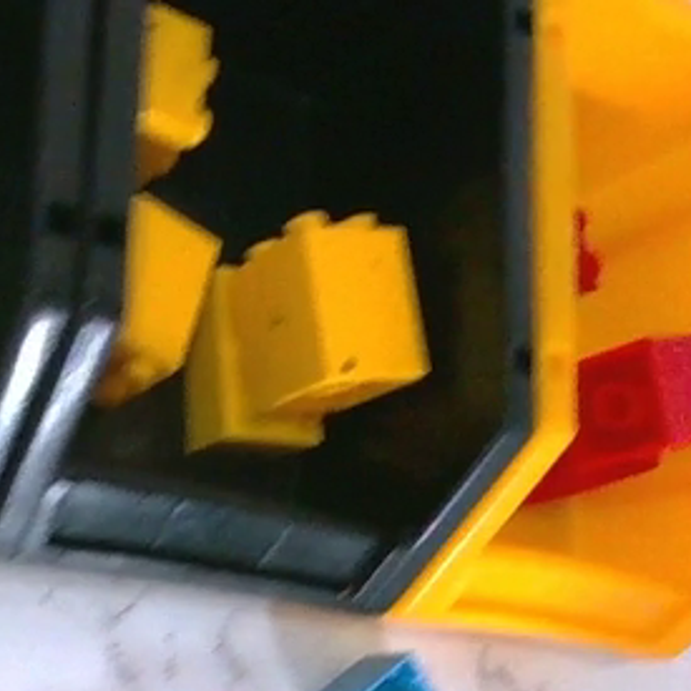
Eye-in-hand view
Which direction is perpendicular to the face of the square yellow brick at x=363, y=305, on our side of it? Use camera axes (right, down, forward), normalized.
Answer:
[0.60, -0.33, -0.73]
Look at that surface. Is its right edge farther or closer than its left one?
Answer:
Farther.
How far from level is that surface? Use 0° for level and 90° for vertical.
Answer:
4 degrees.
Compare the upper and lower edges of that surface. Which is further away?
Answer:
The upper edge.
